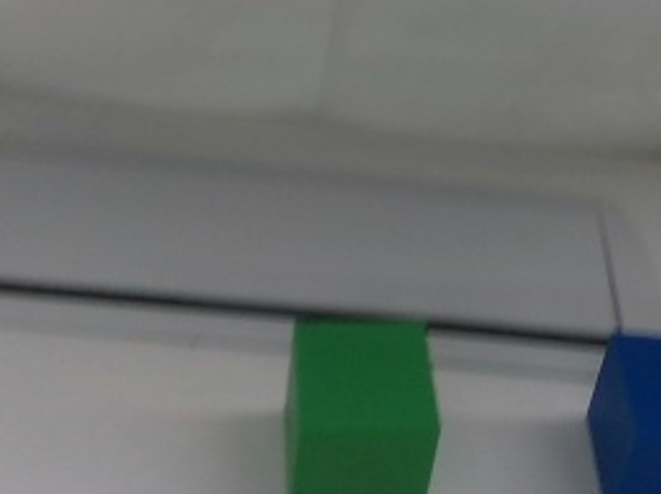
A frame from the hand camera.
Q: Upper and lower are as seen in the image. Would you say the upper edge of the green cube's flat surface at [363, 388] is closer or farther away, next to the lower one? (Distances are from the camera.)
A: Farther away
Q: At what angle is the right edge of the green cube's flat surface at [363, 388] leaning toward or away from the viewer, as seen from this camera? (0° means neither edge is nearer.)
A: Away by 4°
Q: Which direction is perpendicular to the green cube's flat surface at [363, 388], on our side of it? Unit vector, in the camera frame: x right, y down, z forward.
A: (0.03, -0.79, -0.61)
